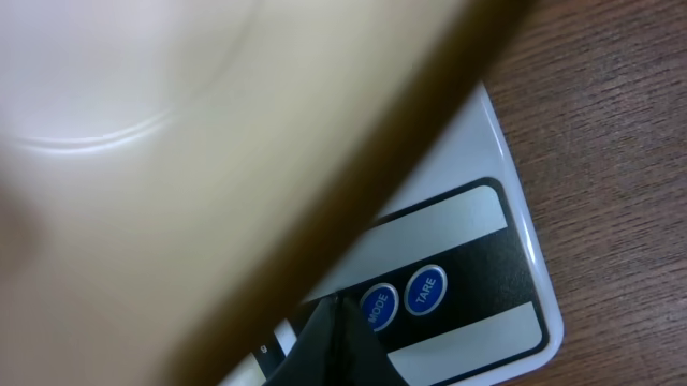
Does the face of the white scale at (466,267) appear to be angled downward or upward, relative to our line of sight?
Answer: Down.
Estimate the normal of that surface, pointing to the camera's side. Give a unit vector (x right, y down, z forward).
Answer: x=-0.01, y=0.16, z=-0.99
